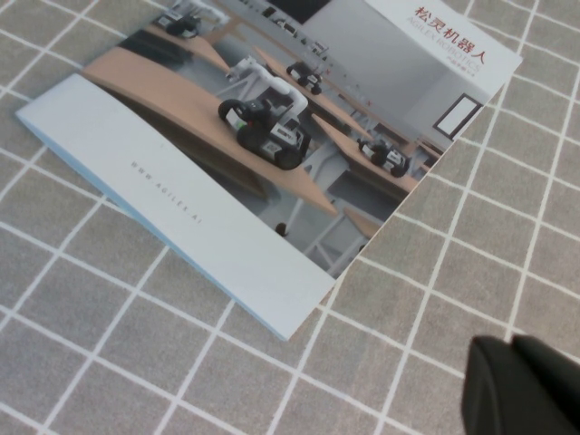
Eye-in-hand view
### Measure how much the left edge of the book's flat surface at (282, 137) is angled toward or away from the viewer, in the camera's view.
12 degrees toward the viewer.

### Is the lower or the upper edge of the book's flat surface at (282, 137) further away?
The upper edge.

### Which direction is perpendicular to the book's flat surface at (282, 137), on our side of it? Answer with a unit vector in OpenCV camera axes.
x=0.18, y=-0.45, z=-0.87

